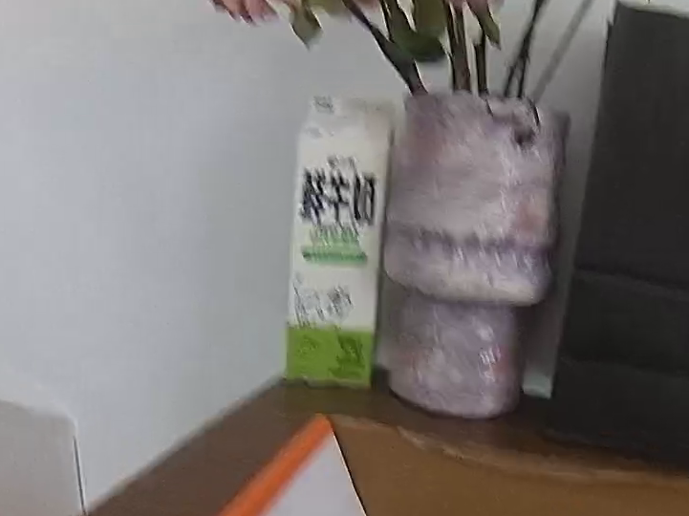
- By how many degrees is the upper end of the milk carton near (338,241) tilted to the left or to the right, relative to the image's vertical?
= 4 deg to the right
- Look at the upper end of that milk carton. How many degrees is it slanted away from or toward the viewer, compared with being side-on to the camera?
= 7 deg toward the viewer
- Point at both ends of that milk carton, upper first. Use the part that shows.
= (350,99) and (330,384)
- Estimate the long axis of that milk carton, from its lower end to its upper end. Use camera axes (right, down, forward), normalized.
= (0.06, -0.99, -0.14)
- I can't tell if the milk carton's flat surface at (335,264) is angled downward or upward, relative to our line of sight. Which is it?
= Downward
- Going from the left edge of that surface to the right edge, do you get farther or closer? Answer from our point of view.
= Closer
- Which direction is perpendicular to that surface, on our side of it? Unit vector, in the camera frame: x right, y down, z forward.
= (-0.14, 0.14, -0.98)
